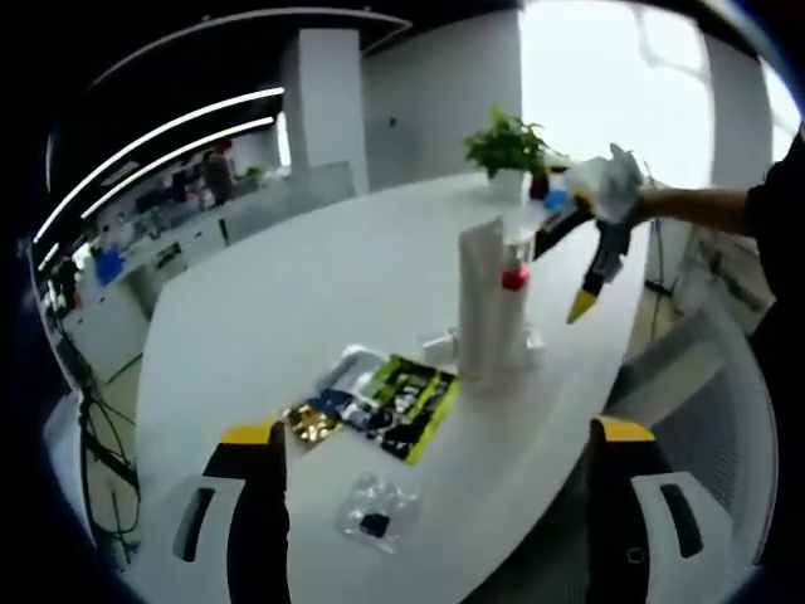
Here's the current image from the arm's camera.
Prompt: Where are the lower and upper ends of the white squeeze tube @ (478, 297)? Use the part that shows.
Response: (470, 379) and (483, 215)

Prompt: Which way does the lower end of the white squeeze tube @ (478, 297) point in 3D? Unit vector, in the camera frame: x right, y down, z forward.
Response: (0.08, 0.85, 0.52)

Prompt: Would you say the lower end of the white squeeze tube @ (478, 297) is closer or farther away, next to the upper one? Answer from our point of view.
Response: farther away

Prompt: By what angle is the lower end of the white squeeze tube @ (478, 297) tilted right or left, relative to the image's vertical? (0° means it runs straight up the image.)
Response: left by 5 deg

